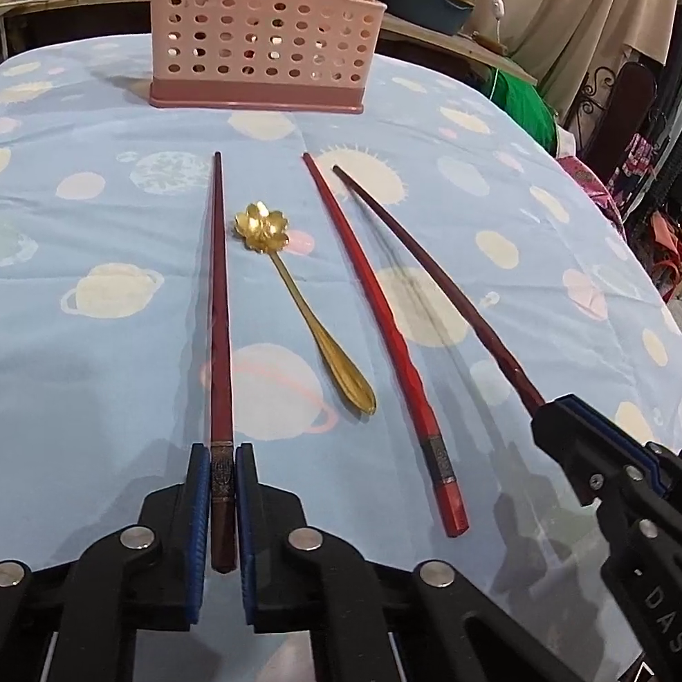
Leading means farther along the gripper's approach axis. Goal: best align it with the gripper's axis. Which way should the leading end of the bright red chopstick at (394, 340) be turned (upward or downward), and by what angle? turn it downward by 40 degrees
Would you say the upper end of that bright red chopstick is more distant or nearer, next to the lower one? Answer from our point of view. more distant
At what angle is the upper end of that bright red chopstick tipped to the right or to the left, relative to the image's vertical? to the left by 22 degrees
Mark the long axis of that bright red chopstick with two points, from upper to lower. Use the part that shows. (304, 153) and (458, 535)
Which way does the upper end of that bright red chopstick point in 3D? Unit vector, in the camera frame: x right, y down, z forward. [-0.28, -0.81, 0.51]
